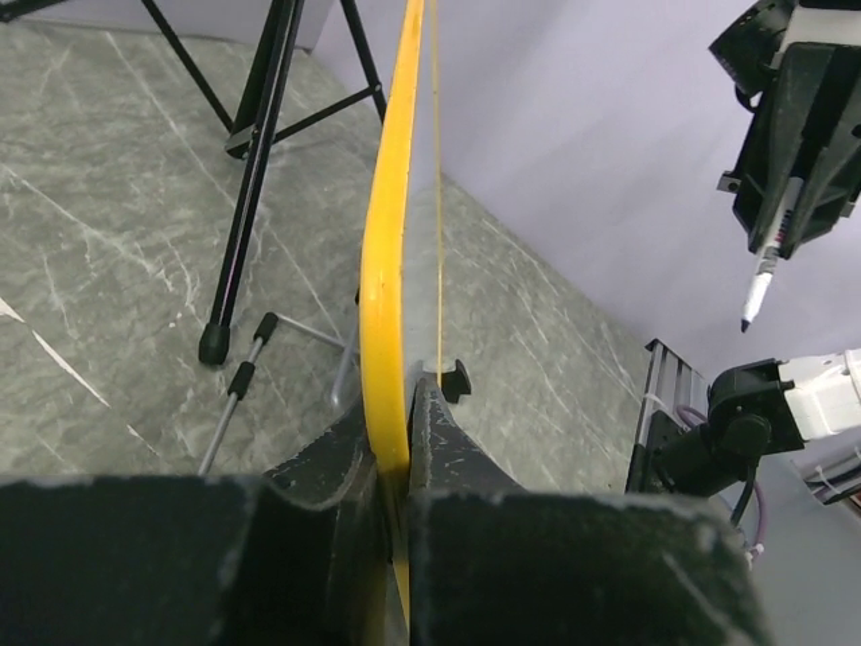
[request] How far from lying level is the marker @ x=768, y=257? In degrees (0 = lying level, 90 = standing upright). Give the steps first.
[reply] Ends: upper x=795, y=177; lower x=744, y=332
Axis, lower to upper (right, down, forward): [0.51, -0.73, 0.45]
Up: [0.52, -0.64, -0.56]
Result: 29 degrees
